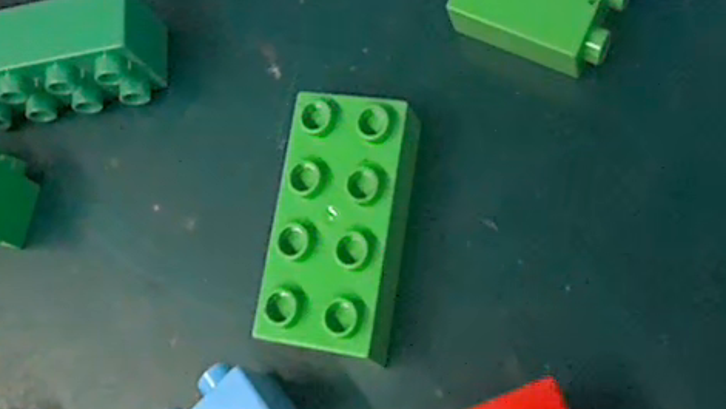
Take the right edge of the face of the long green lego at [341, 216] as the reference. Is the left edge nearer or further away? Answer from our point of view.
further away

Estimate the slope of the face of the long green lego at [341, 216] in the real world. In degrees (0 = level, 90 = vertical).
0°

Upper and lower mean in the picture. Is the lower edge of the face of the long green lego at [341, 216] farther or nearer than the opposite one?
nearer

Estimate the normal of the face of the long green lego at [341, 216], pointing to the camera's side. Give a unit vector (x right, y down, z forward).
[-0.24, -0.27, -0.93]

